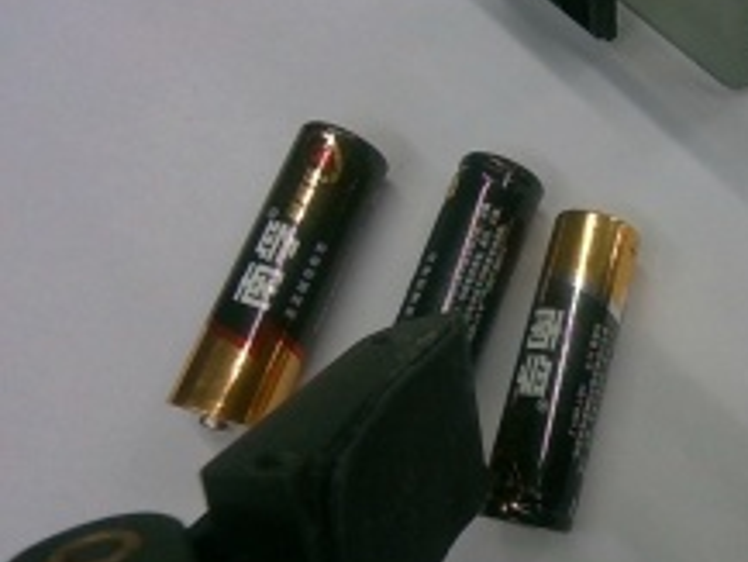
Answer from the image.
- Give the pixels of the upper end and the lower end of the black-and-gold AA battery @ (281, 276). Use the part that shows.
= (344, 130) and (215, 427)
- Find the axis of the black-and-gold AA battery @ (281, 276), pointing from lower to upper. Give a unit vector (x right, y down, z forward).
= (0.35, -0.91, 0.20)
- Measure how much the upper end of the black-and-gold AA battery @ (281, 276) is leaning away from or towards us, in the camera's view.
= away from us by 10°
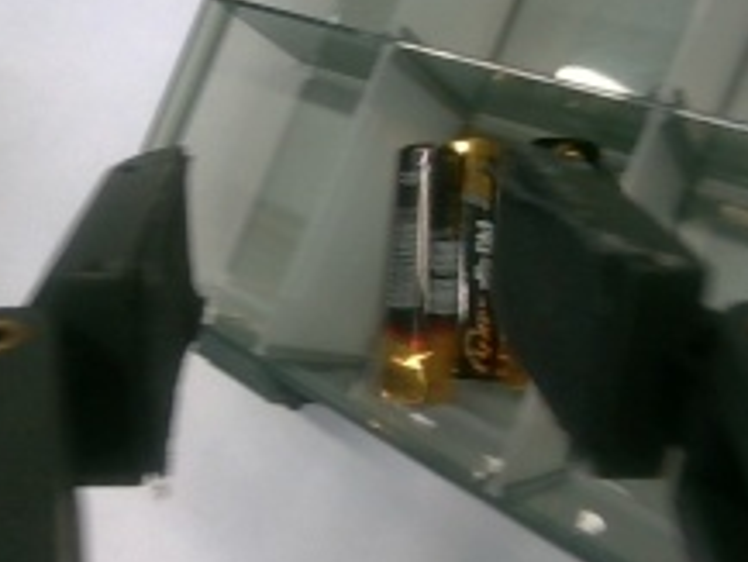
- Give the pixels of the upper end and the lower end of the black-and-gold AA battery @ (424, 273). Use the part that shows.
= (427, 146) and (420, 403)
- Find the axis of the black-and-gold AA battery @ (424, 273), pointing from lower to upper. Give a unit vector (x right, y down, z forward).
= (0.04, -1.00, 0.01)
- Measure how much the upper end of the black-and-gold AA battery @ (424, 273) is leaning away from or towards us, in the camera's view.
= away from us by 2°
